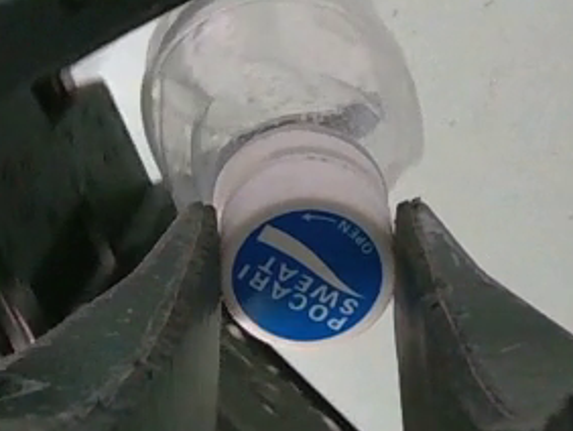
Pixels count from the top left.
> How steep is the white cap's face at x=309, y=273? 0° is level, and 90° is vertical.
39°
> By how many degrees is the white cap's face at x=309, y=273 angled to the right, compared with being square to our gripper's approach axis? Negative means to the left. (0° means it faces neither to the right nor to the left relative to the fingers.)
2
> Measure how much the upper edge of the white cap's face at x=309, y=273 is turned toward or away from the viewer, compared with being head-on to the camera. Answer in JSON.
{"direction": "toward", "degrees": 24}
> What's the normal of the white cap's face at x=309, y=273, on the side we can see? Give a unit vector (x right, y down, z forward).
(-0.01, 0.35, -0.93)
